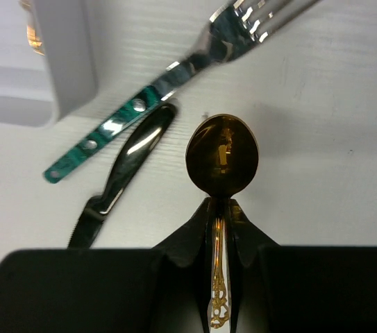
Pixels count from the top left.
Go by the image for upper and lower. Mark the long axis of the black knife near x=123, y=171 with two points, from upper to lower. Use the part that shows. x=168, y=101 and x=72, y=250
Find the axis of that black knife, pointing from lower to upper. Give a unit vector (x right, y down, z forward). (0.52, -0.64, -0.56)
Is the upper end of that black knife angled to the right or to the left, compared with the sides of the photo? Right.
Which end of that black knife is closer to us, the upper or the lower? Upper.
